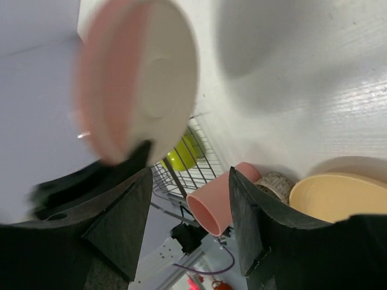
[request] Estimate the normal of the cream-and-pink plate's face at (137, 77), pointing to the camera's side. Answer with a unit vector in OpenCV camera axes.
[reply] [0.84, 0.27, -0.47]
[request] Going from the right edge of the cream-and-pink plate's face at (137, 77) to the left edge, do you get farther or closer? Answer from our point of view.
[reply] closer
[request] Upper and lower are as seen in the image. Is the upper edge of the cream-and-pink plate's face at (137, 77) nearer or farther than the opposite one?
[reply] nearer
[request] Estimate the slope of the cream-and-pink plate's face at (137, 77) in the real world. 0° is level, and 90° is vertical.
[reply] 73 deg
